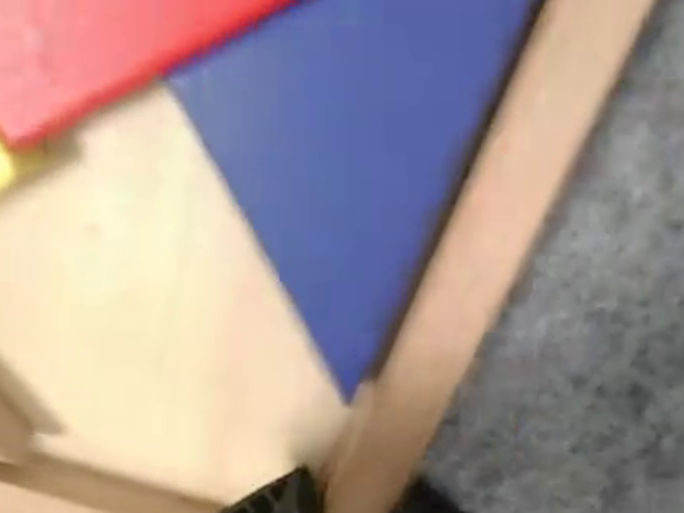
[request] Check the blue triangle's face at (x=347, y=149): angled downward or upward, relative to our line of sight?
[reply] downward
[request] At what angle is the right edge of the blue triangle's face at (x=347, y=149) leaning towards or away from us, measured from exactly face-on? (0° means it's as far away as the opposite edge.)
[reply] towards us by 3°
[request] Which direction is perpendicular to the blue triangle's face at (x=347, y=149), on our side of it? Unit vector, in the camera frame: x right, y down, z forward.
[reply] [-0.06, 0.34, -0.94]
